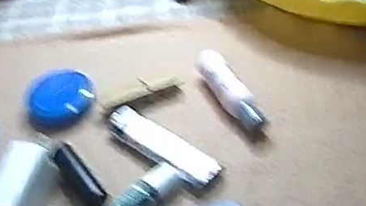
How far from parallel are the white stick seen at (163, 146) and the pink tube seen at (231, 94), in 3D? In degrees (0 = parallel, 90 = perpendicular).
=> 25 deg
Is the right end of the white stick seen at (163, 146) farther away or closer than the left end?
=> Closer
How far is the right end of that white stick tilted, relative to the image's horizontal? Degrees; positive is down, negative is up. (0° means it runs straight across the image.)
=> 30
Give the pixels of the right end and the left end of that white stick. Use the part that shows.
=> (217, 177) and (110, 116)
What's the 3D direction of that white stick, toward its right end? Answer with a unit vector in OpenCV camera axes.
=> x=0.77, y=0.39, z=-0.51
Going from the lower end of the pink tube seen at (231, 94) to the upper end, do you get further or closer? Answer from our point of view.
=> Further
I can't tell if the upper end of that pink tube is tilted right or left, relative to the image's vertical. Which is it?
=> Left
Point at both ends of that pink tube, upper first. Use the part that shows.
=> (199, 53) and (262, 136)
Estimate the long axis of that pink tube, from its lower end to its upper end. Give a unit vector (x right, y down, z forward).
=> x=-0.45, y=-0.67, z=0.59
